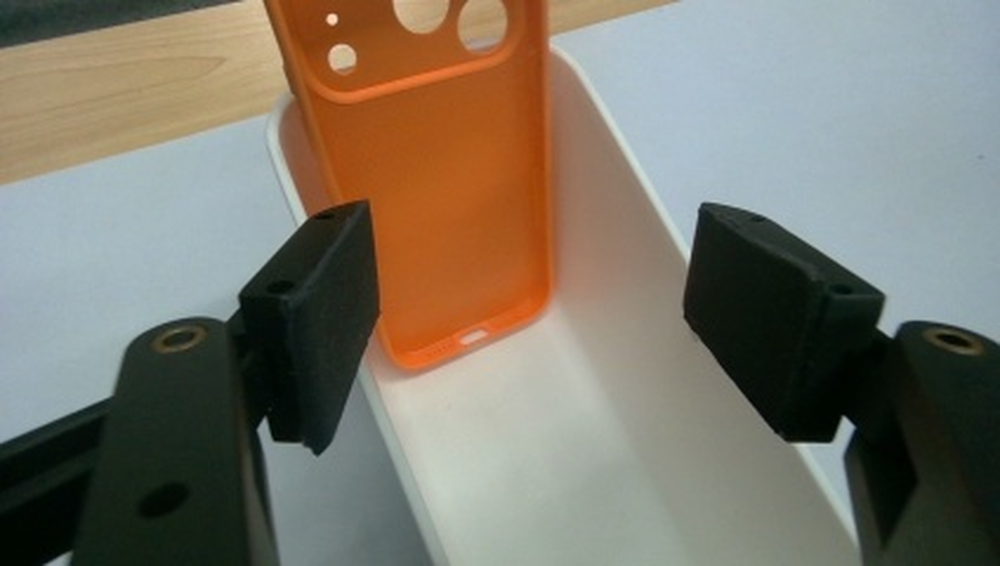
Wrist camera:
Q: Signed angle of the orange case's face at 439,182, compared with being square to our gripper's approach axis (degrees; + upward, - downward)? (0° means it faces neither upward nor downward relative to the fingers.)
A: -22
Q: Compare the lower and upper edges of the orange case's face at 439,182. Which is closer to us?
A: the upper edge
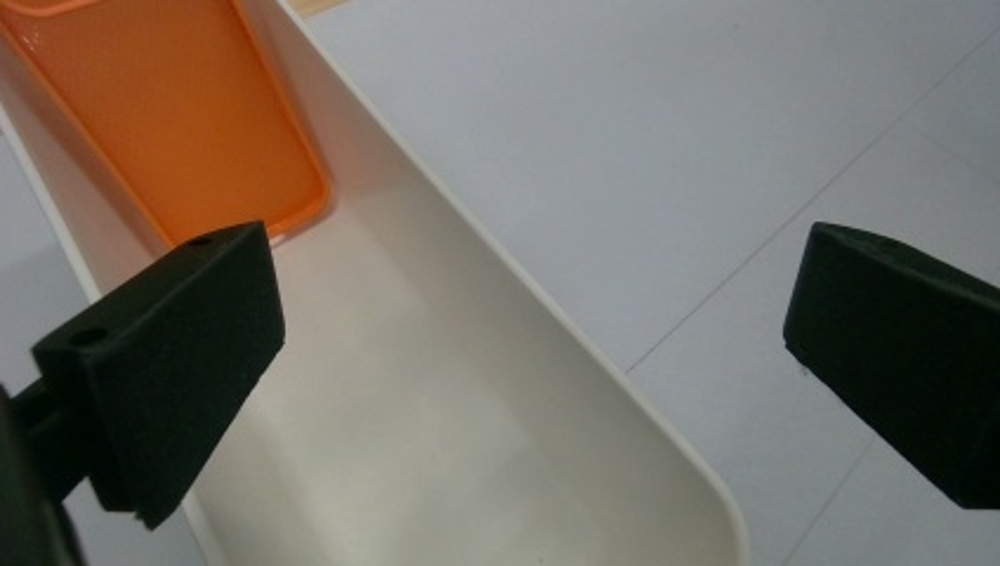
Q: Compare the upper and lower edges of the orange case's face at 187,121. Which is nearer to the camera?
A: the upper edge
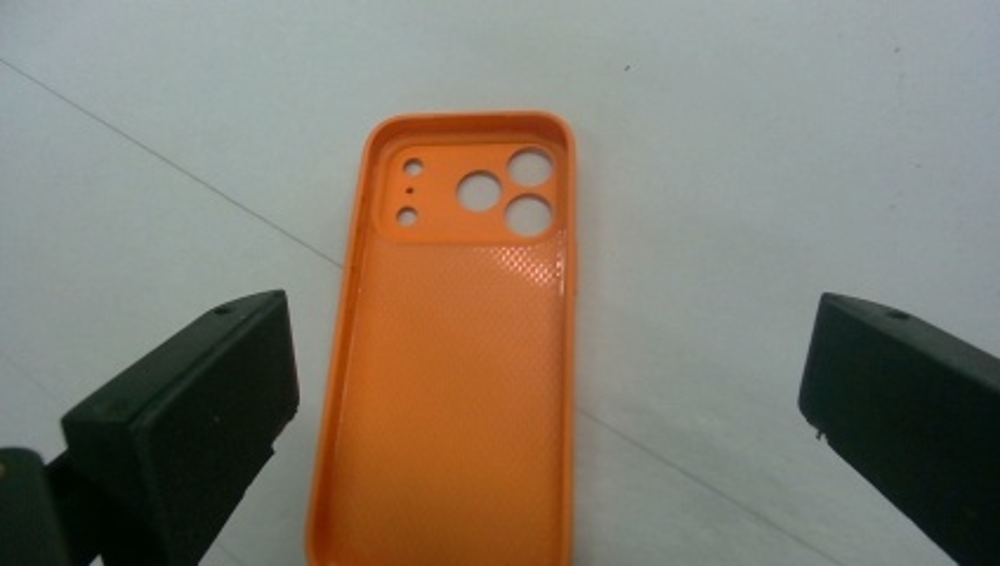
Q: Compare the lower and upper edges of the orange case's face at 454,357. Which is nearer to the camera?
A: the lower edge
